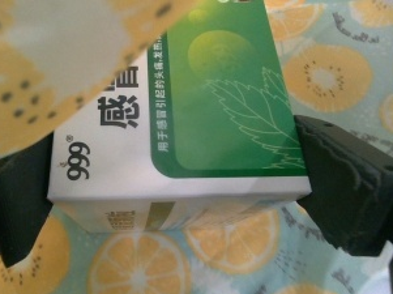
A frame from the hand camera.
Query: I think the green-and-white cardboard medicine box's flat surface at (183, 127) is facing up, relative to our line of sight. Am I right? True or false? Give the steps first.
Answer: Normal (right, down, forward): x=0.21, y=-0.32, z=-0.92
Result: True
